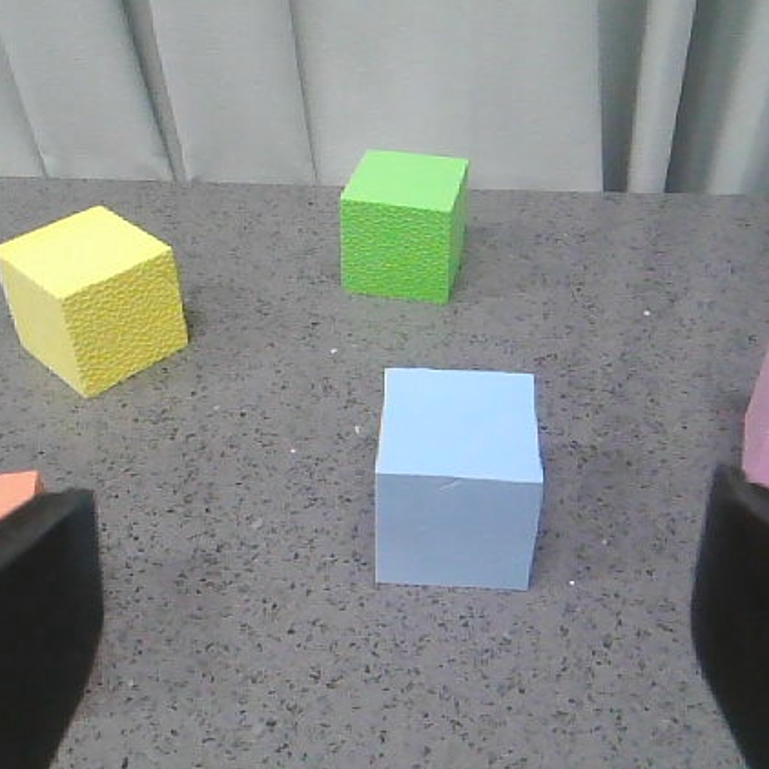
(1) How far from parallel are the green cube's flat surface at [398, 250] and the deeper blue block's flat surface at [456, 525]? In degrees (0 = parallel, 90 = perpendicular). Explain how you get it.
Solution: Normal (right, down, forward): [-0.22, 0.64, -0.73]
Other normal: [-0.08, 0.65, -0.76]
Result: 8 degrees.
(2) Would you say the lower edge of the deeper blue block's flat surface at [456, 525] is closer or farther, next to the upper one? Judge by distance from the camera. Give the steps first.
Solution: Normal (right, down, forward): [-0.08, 0.65, -0.76]
Result: Farther.
